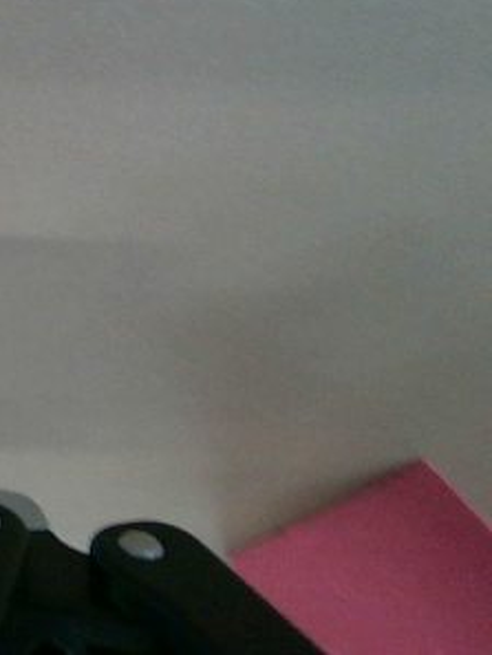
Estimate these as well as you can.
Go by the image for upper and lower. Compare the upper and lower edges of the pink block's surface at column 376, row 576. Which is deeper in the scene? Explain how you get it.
Normal (right, down, forward): x=-0.36, y=-0.68, z=-0.64
Result: upper
